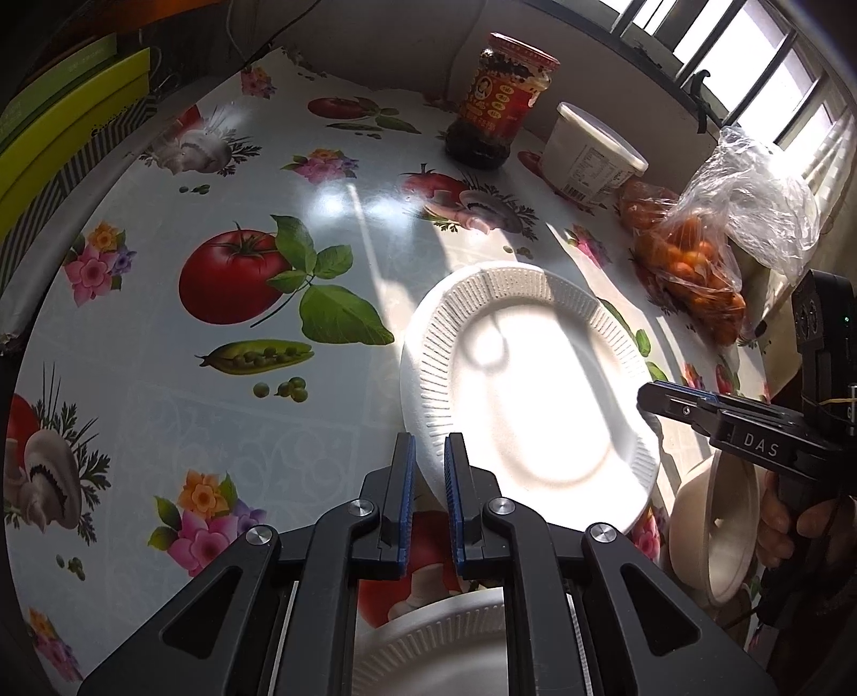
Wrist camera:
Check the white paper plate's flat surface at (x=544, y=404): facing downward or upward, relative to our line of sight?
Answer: up
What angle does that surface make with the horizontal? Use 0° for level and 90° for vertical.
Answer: 1°
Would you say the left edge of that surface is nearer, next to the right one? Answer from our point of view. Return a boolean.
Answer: true
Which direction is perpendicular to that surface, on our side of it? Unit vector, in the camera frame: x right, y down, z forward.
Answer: x=0.28, y=-0.45, z=-0.85
